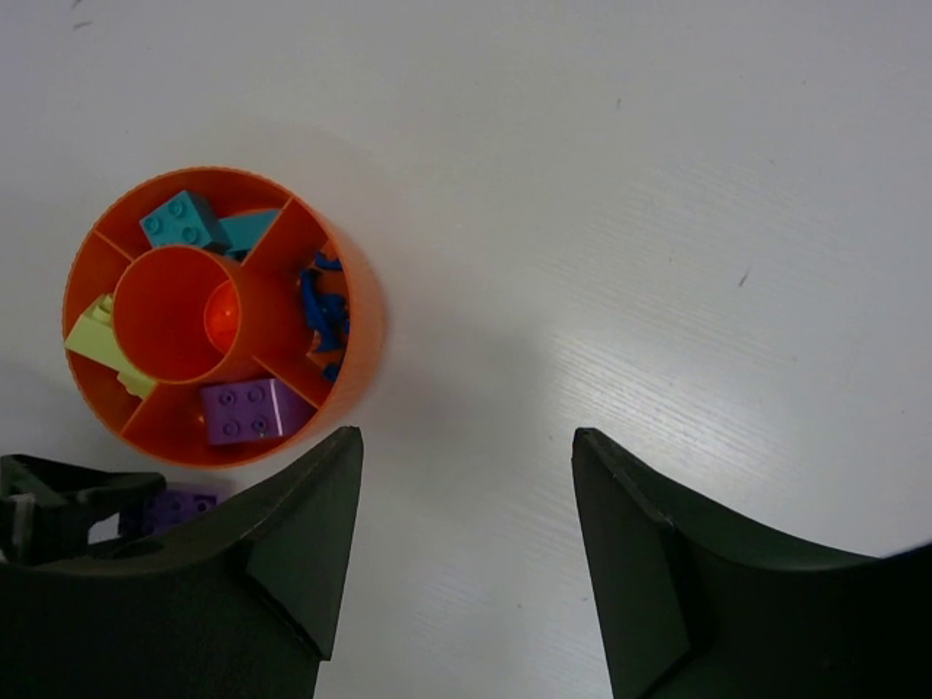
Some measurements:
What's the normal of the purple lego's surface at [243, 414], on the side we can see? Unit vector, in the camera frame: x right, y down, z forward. [-0.14, 0.06, -0.99]
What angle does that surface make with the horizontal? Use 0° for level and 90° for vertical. 5°
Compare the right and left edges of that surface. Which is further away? left
